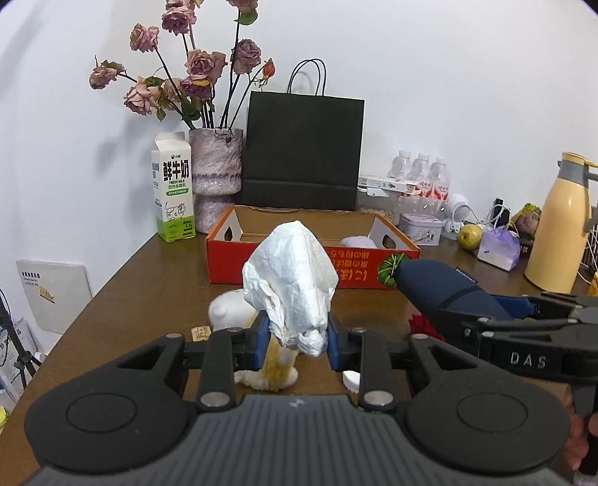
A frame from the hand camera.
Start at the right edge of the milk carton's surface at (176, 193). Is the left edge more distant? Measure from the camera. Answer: no
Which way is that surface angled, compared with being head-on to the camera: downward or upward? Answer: down
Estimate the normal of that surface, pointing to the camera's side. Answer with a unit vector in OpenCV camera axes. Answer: [0.68, 0.28, -0.67]
